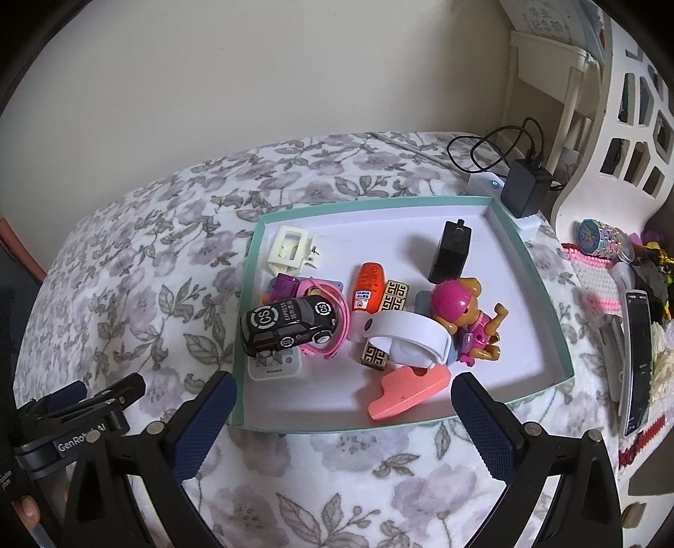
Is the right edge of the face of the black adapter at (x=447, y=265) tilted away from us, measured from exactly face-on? no
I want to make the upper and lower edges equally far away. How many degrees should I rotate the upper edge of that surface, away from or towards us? turn it 44° away from us
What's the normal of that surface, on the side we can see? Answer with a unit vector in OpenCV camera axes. (-0.44, 0.71, -0.55)
